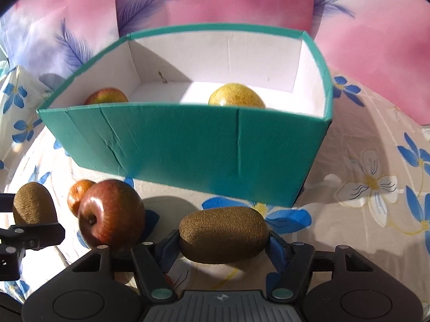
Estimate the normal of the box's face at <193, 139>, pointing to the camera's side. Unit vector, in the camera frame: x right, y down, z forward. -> (-0.24, 0.78, -0.58)
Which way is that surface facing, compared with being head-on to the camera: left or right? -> Left
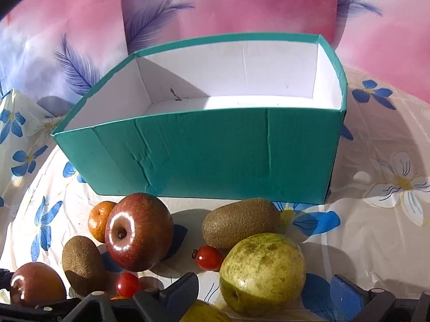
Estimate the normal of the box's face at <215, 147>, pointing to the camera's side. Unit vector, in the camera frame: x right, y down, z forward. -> (-0.22, 0.71, -0.66)
